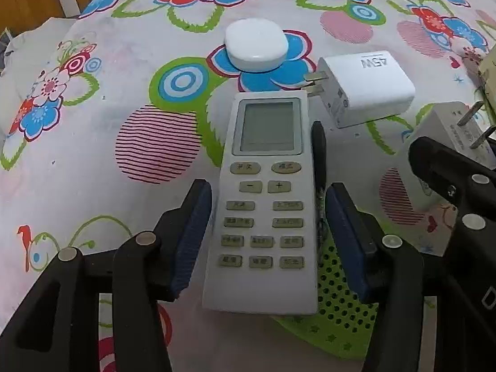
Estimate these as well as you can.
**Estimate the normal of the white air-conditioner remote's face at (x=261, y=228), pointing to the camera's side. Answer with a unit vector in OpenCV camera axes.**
(-0.16, -0.43, -0.89)

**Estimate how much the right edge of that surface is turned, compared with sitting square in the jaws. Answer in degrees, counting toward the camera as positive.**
7

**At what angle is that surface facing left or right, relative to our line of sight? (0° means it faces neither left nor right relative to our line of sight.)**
7 degrees left

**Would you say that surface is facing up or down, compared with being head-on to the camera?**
up

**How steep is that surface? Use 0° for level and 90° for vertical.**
9 degrees

